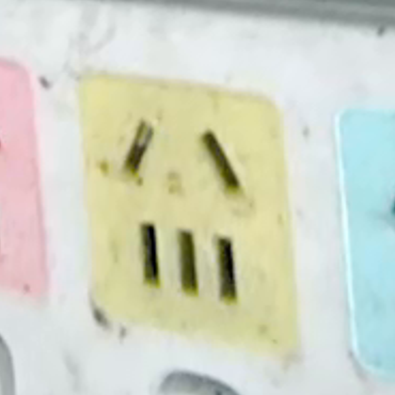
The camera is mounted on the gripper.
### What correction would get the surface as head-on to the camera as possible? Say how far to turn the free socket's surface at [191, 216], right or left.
Turn it right by 33 degrees

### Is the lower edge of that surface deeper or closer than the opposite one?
Deeper

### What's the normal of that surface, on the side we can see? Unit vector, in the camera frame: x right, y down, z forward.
(-0.49, 0.41, -0.77)

